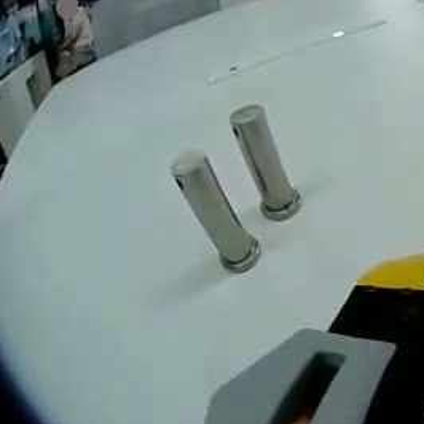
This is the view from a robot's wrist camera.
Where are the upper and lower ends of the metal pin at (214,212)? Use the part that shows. (182,153) and (251,267)
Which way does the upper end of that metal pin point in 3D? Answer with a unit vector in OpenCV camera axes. (-0.43, -0.69, -0.58)
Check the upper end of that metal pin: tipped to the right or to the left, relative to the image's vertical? To the left
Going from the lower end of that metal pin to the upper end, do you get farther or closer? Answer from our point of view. Closer
